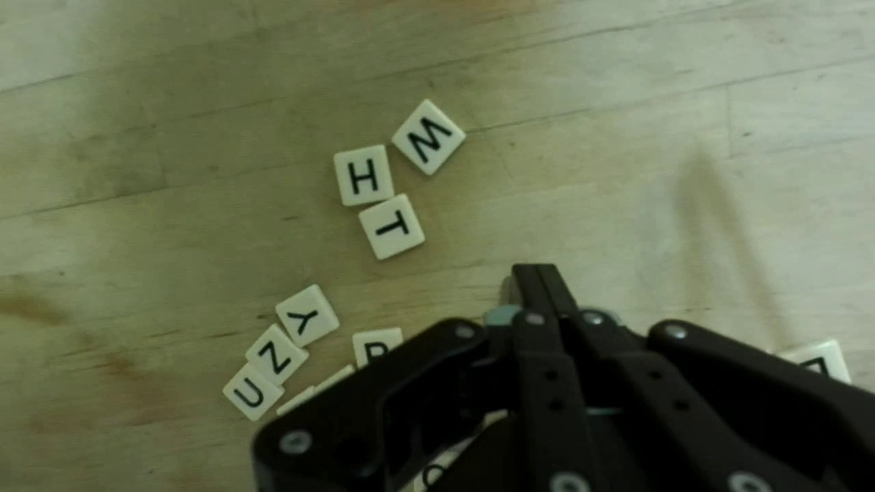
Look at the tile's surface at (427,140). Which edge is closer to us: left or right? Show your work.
Normal (right, down, forward): (-0.15, 0.18, -0.97)
Result: The right edge
